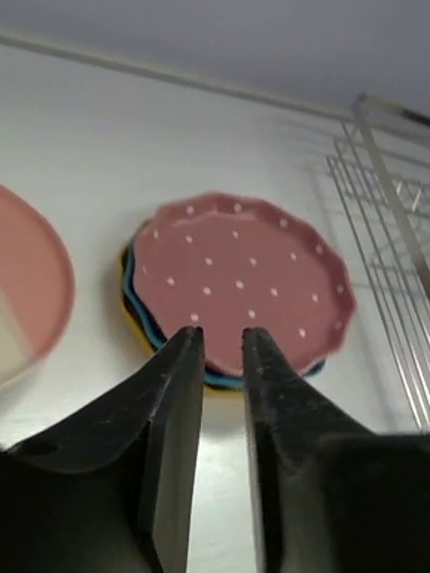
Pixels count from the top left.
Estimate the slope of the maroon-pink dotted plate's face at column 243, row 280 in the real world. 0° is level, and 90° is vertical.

9°

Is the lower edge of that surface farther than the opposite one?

nope

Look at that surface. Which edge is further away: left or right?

right

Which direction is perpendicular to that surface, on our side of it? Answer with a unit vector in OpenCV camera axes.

(0.27, -0.60, -0.75)

